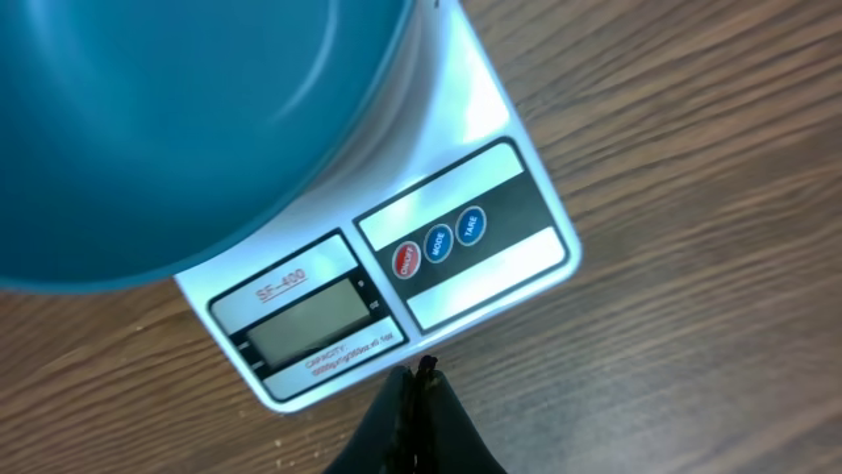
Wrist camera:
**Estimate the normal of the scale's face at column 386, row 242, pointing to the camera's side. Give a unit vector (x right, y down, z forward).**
x=-0.04, y=0.23, z=-0.97

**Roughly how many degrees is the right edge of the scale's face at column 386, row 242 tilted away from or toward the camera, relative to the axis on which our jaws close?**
toward the camera by 2°

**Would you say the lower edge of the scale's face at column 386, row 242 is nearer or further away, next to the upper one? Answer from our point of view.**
further away

